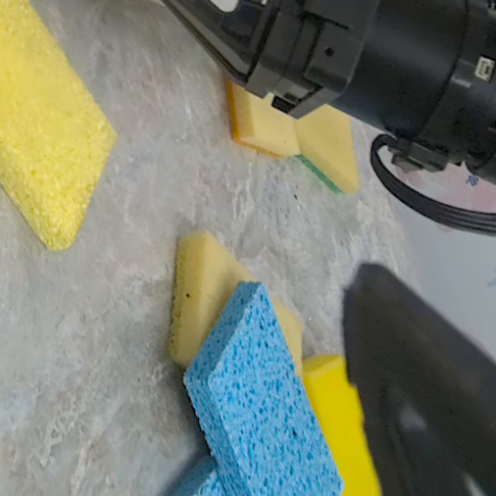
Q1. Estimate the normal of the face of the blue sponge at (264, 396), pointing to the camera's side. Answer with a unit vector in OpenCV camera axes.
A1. (0.85, -0.05, -0.52)

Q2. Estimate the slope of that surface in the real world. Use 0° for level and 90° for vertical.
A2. 6°

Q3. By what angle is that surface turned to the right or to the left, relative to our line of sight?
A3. Right by 59°

